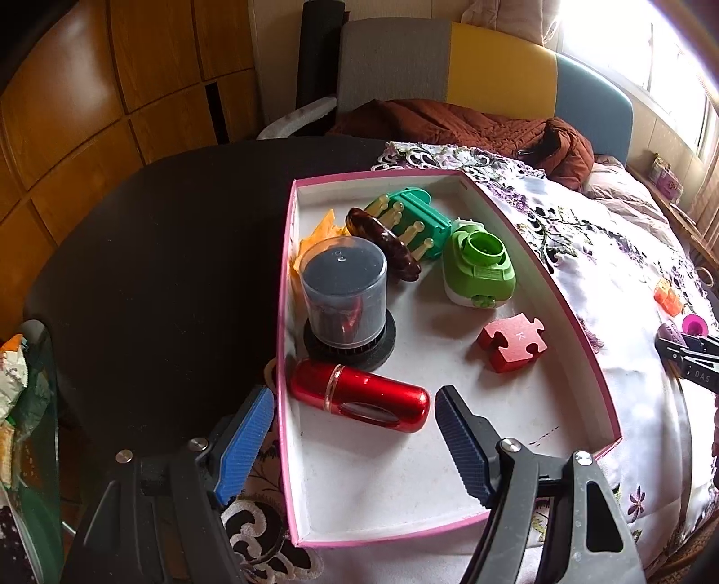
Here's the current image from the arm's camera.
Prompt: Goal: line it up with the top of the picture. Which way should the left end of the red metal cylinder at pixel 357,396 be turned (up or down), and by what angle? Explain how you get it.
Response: Ends: left 288,375; right 428,414
Result: turn it 16° down

